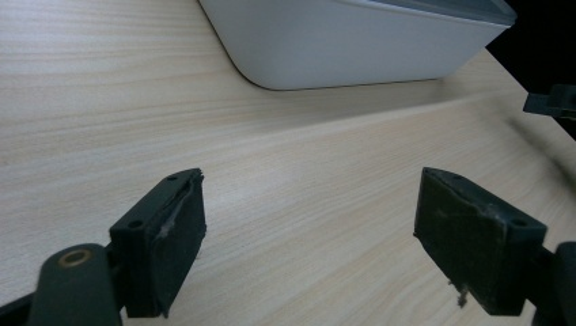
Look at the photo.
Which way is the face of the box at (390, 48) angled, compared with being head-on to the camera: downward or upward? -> down
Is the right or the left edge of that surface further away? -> right
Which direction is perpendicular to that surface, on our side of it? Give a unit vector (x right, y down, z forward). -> [0.42, 0.86, -0.28]
